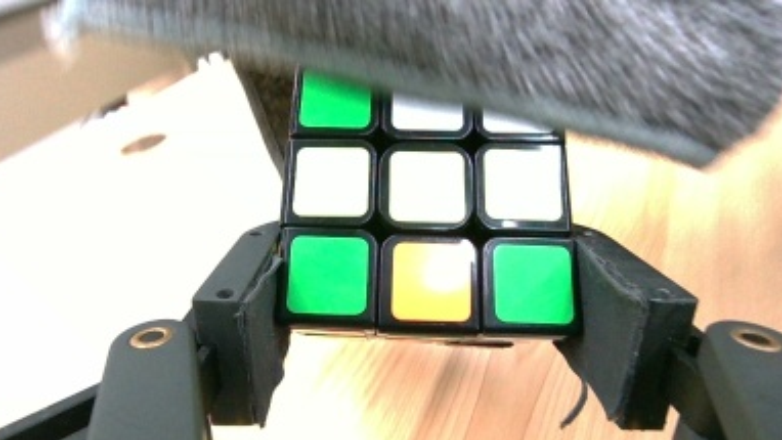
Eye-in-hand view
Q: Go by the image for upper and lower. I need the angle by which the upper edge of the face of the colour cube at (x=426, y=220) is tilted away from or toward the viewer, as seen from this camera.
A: 16 degrees away from the viewer
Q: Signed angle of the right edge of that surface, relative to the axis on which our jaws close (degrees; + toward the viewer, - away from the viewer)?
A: 3
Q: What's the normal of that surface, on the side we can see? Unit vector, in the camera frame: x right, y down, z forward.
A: x=-0.01, y=-0.28, z=-0.96
